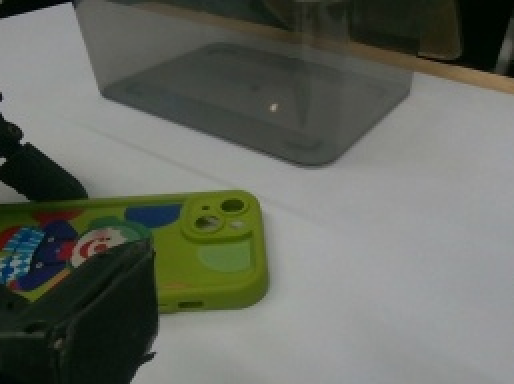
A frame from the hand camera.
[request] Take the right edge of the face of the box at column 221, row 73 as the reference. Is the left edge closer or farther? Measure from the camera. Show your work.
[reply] Normal (right, down, forward): [-0.60, 0.47, -0.65]
Result: farther
